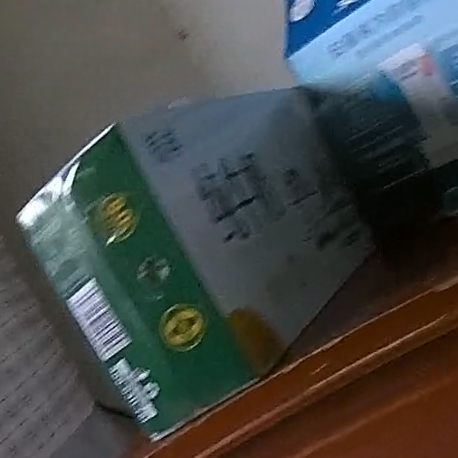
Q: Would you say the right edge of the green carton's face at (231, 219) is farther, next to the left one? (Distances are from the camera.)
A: Yes.
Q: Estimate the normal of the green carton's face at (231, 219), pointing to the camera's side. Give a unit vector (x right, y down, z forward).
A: [0.74, -0.44, -0.50]
